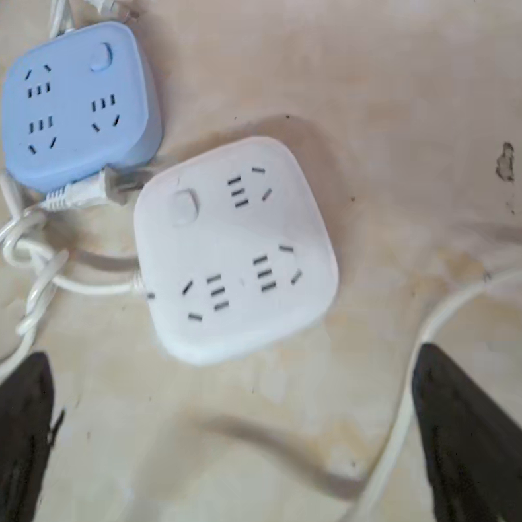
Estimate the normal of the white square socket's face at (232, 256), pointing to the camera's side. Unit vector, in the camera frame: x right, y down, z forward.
(-0.12, -0.15, -0.98)
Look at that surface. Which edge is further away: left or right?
left
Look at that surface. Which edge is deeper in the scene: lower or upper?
upper
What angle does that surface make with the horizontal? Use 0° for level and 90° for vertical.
0°
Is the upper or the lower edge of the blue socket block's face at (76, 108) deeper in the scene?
upper
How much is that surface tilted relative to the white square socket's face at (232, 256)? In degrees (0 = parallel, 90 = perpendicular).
2°
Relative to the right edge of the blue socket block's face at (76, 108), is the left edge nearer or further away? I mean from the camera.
further away
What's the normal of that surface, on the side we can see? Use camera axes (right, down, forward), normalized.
(-0.10, -0.13, -0.99)
